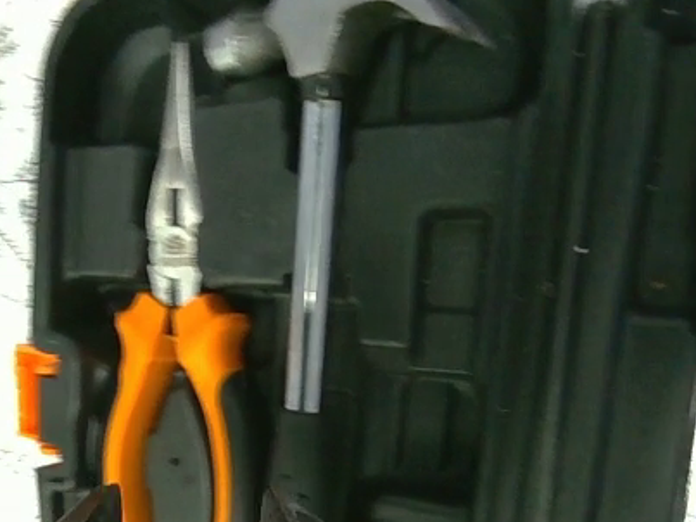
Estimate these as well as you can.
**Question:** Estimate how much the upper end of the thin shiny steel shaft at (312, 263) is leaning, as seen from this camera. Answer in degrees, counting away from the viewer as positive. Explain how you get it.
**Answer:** Ends: upper (322, 101); lower (302, 412)
Axis, lower to upper (right, down, forward): [0.05, -1.00, 0.05]
Result: 3

